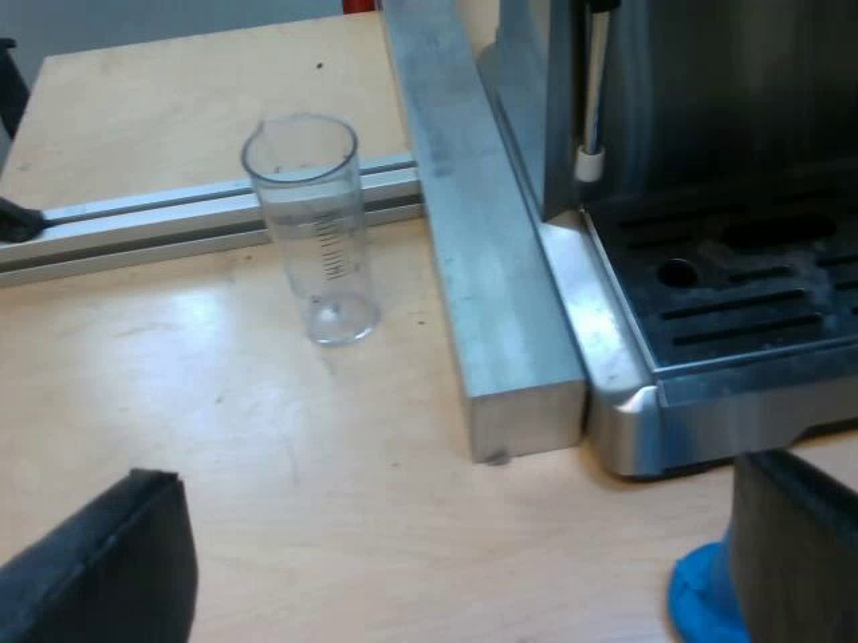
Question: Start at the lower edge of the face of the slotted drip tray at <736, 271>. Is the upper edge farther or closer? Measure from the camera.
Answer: farther

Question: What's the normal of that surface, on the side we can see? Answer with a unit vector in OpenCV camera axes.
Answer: x=-0.07, y=-0.68, z=-0.73

